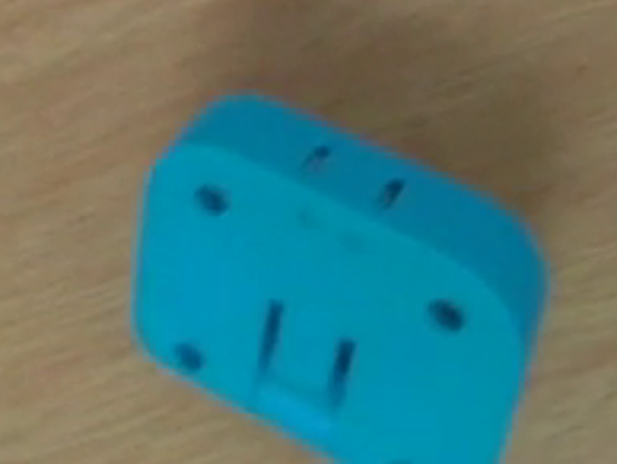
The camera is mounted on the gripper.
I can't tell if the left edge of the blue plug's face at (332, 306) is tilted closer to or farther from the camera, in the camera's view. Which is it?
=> Farther.
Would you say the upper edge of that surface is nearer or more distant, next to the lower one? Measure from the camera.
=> Nearer.
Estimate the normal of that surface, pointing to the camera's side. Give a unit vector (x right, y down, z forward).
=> [-0.43, 0.57, -0.70]
